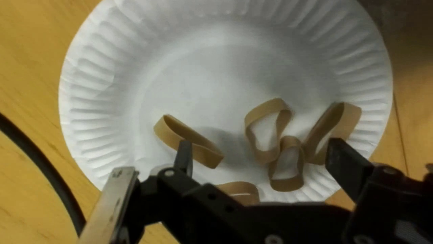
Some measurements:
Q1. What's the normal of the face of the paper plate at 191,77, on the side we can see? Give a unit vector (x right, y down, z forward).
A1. x=0.02, y=0.56, z=-0.83

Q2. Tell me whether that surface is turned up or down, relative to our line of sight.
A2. Down.

